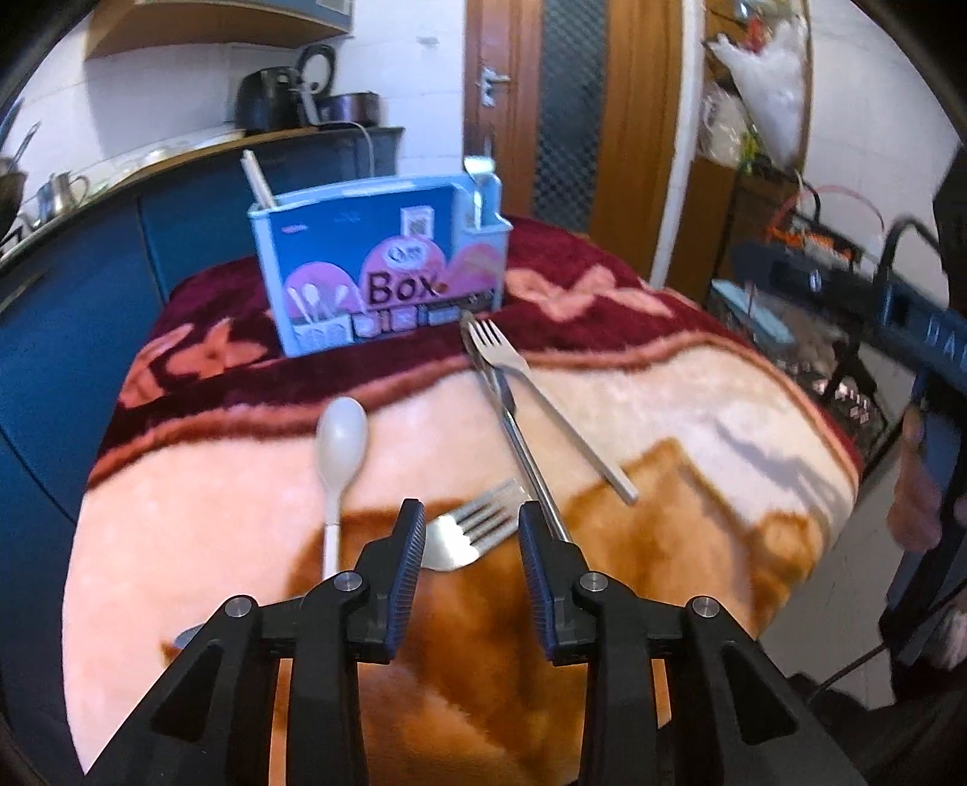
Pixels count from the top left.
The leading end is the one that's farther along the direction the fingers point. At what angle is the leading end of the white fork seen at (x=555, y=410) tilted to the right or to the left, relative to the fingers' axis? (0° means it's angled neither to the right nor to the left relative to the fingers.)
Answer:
left by 29 deg
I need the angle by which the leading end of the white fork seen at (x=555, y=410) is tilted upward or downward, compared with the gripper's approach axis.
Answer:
up by 29 deg
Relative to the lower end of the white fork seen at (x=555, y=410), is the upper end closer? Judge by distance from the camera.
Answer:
no
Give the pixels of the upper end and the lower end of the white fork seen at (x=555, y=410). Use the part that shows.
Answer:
(x=471, y=321) and (x=635, y=501)
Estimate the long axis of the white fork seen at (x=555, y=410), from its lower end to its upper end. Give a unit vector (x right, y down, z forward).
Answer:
[-0.46, -0.59, 0.66]
